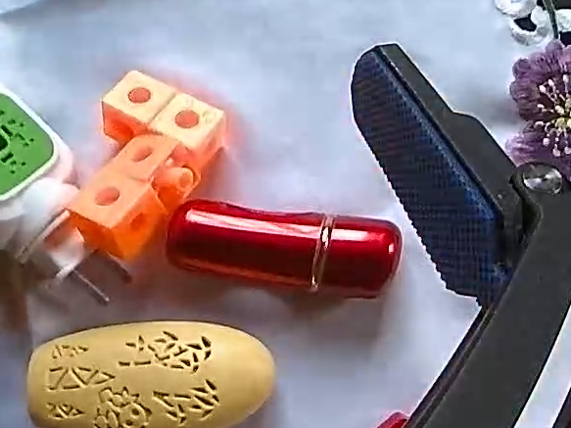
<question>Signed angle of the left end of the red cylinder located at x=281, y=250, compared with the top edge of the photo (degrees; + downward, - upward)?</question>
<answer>-7</answer>
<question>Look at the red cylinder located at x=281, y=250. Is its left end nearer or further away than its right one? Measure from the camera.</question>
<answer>Further away</answer>
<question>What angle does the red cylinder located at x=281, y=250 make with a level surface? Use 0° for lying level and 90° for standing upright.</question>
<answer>6°</answer>
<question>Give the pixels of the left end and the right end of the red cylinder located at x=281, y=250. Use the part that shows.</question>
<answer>x=166, y=231 and x=397, y=260</answer>
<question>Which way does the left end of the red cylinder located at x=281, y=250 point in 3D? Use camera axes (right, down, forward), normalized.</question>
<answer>(-0.97, -0.15, 0.17)</answer>
